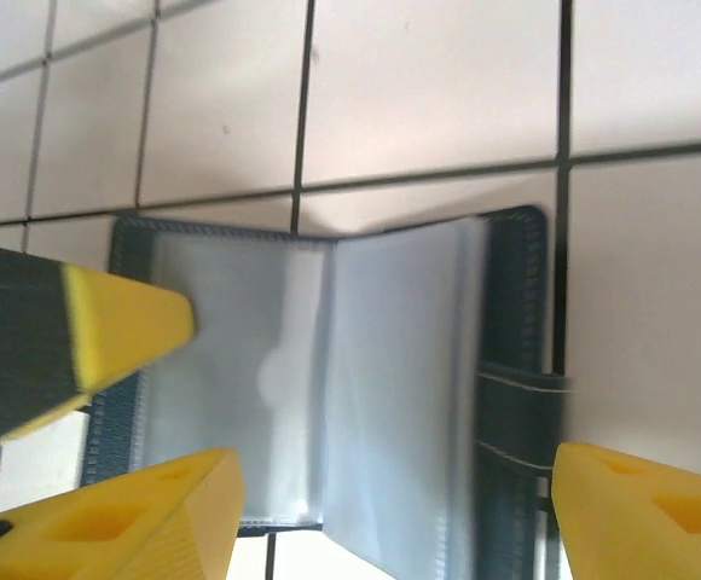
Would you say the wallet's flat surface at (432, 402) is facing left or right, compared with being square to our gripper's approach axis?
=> left
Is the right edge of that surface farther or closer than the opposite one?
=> closer
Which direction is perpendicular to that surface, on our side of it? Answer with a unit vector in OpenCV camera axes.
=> [-0.63, -0.08, -0.77]
